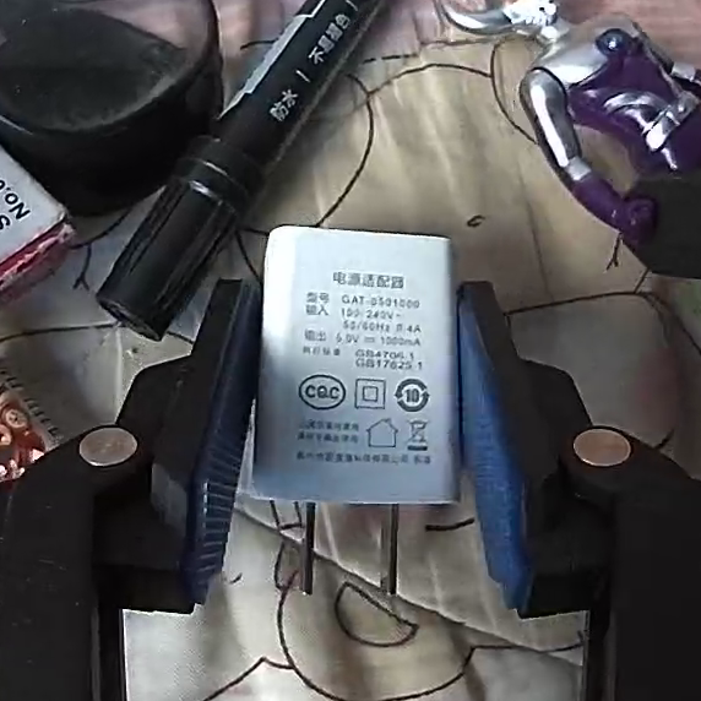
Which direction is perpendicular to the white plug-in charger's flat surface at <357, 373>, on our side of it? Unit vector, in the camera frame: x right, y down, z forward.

(0.12, -0.15, -0.98)

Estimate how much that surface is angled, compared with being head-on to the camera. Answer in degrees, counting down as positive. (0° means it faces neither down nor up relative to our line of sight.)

-7

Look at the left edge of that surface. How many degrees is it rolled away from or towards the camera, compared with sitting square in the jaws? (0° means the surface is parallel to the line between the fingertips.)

Towards the camera by 6 degrees.

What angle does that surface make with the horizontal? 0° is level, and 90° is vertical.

6 degrees.

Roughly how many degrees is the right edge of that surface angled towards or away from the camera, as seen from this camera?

Away from the camera by 8 degrees.

